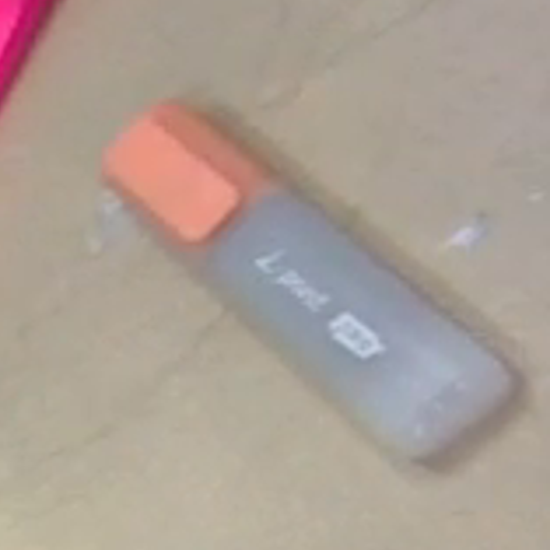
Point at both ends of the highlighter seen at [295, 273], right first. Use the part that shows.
[472, 431] and [130, 125]

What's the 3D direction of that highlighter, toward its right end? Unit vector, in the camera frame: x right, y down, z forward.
[0.58, 0.63, -0.51]

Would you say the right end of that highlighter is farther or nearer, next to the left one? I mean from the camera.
nearer

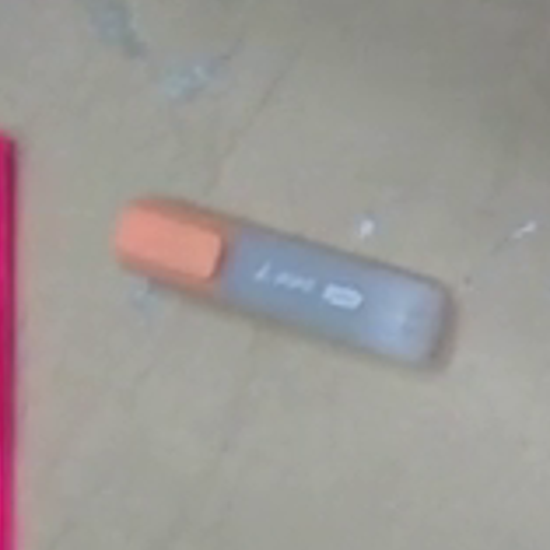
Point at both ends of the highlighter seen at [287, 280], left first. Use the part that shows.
[116, 225] and [446, 332]

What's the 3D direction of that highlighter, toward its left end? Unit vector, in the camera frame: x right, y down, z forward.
[-0.77, -0.22, 0.60]

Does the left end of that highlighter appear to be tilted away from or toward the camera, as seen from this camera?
away from the camera

